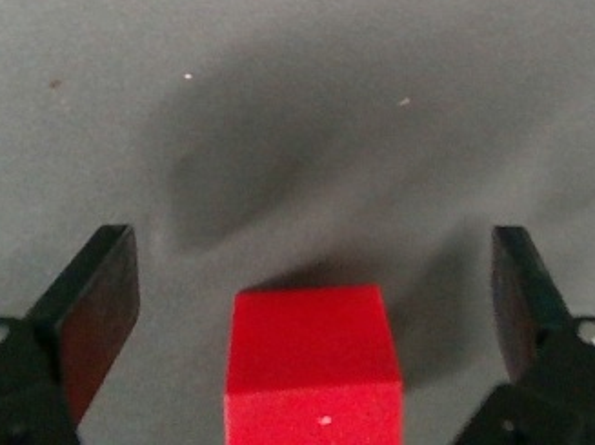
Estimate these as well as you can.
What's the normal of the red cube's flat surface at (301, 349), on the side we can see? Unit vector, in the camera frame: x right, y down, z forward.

[-0.06, -0.91, -0.41]

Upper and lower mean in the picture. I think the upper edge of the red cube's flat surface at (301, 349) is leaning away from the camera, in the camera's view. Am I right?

Yes.

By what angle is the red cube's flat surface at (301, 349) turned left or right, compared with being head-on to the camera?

6° left.

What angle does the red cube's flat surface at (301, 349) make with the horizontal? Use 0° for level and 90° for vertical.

88°.

